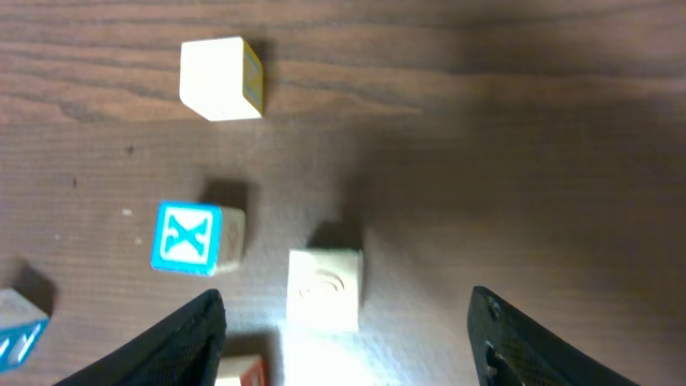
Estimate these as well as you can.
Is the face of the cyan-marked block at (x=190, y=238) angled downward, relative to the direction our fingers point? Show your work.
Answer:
Normal (right, down, forward): [-0.10, -0.12, -0.99]
Fingers: [0.00, -0.42, 0.91]
Result: No.
